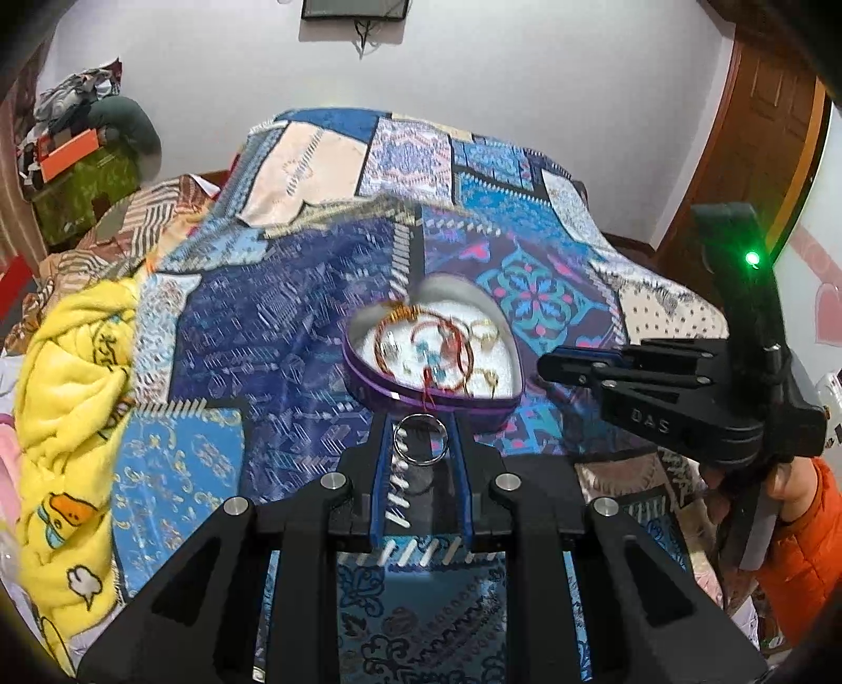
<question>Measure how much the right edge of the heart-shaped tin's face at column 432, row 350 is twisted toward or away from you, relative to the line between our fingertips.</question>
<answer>8° away.</answer>
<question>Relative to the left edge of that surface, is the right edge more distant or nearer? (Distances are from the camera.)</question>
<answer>More distant.</answer>
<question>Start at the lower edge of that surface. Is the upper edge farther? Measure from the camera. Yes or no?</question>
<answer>Yes.</answer>
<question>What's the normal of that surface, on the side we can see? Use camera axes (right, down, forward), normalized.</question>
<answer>x=0.16, y=-0.61, z=-0.77</answer>
